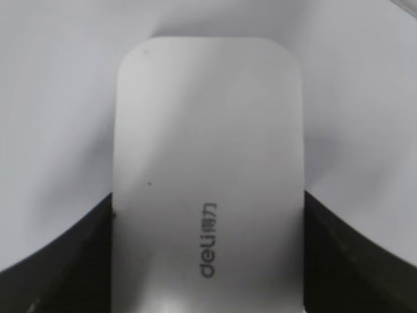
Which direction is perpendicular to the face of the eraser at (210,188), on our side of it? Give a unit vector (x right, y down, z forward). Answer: x=0.00, y=-0.07, z=-1.00
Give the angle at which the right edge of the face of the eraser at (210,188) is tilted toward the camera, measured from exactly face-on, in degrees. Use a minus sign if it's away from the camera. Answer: 0
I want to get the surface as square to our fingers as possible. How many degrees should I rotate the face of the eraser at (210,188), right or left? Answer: Turn it 1 deg right
